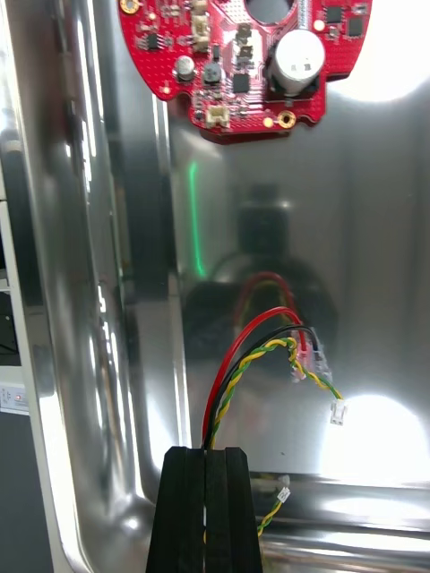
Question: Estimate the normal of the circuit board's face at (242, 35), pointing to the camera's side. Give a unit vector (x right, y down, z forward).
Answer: (0.05, 0.15, -0.99)

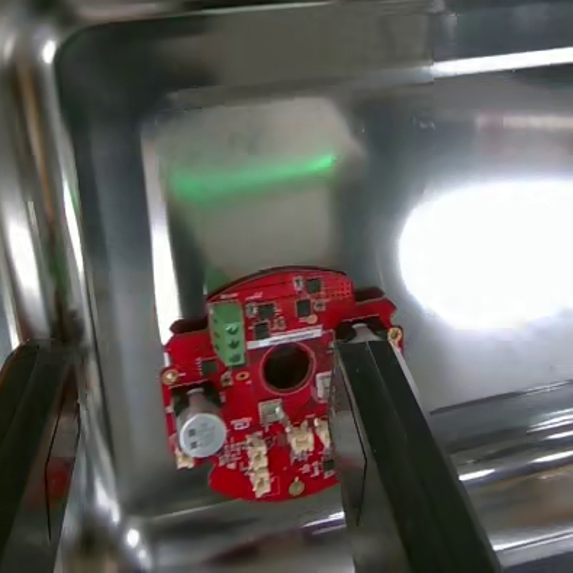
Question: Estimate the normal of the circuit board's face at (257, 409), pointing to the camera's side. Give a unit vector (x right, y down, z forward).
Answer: (0.28, 0.40, -0.87)

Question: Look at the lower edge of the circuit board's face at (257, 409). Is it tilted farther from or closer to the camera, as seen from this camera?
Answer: farther

